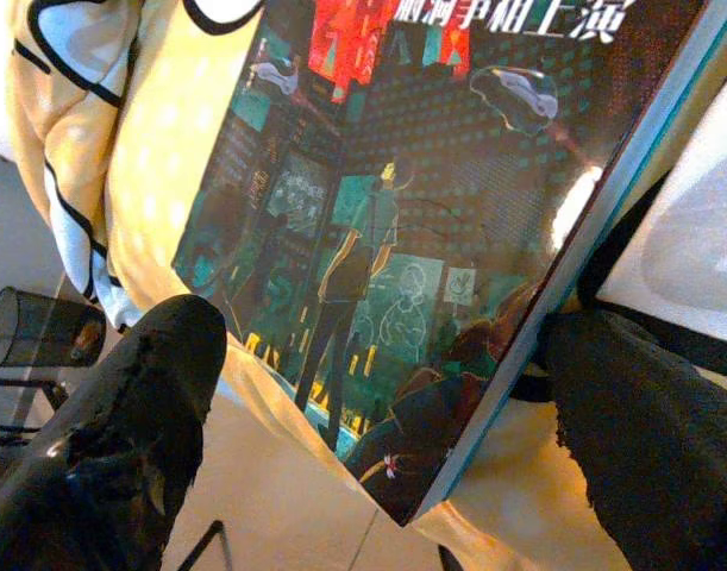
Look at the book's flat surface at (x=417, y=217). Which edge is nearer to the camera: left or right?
Right
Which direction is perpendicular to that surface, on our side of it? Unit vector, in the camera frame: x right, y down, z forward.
x=-0.69, y=-0.05, z=-0.72
